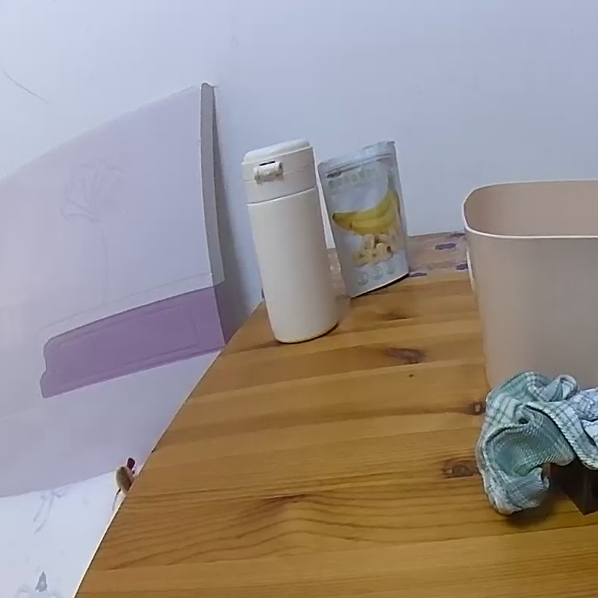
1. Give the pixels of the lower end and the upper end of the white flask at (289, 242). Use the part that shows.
(311, 340) and (272, 145)
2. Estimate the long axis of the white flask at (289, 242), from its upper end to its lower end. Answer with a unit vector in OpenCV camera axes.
x=0.25, y=0.91, z=0.32
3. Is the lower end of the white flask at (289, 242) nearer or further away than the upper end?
Further away.
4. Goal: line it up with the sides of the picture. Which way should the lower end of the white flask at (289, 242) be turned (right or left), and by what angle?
Turn it left by 11 deg.
